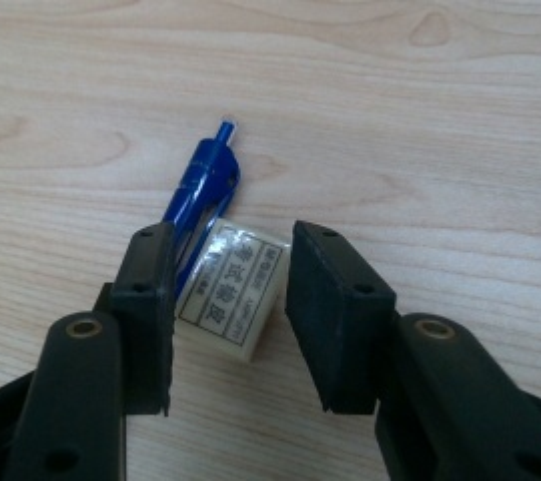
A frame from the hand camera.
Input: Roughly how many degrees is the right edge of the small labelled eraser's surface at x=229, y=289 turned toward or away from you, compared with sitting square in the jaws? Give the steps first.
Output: Normal (right, down, forward): (0.04, -0.31, -0.95)
Line between the fingertips: (0.98, 0.01, 0.19)
Result: toward me by 8°
